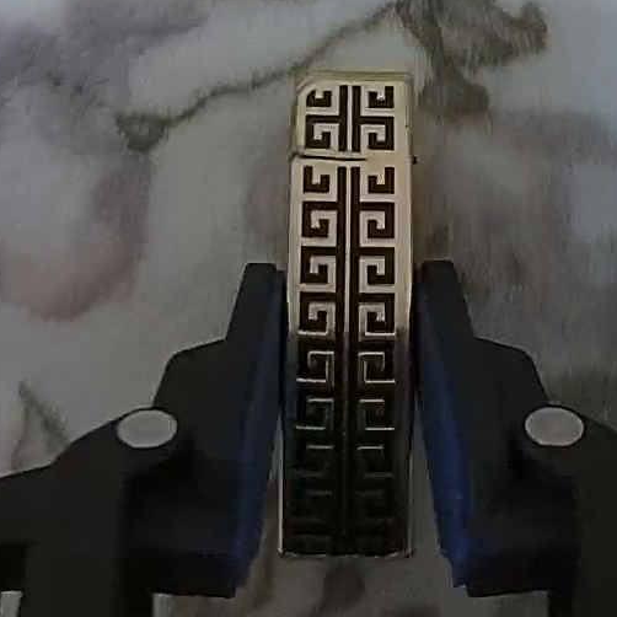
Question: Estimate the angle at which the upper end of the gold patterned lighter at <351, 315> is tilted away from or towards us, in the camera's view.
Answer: Away by 6 degrees

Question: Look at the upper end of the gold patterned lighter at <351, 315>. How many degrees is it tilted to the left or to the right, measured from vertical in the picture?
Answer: Right by 1 degree

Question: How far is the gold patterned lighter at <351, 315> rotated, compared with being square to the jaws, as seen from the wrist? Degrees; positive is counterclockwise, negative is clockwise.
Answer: -1

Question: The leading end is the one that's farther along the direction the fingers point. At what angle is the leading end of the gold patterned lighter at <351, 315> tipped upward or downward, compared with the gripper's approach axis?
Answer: Up by 52 degrees

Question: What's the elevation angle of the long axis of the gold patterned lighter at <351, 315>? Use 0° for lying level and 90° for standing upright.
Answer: 0 degrees

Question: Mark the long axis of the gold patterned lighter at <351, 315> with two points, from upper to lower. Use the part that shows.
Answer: <353, 70> and <348, 558>

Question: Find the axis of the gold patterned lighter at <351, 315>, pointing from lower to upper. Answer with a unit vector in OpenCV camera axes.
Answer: [0.02, -0.99, 0.11]

